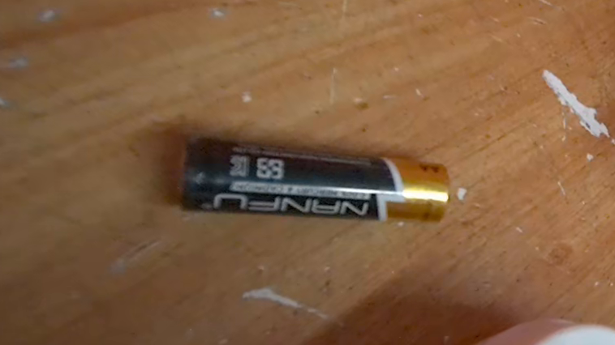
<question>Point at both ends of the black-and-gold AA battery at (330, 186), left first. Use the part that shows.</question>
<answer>(183, 174) and (448, 195)</answer>
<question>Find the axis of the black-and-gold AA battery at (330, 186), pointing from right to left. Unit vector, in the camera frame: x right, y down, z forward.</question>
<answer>x=-0.99, y=-0.09, z=-0.12</answer>
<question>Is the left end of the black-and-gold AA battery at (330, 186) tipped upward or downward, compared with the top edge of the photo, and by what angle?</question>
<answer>5° up</answer>
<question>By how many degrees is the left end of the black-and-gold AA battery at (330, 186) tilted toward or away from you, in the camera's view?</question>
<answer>9° toward</answer>
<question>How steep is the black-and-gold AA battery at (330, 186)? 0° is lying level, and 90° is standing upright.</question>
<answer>1°</answer>
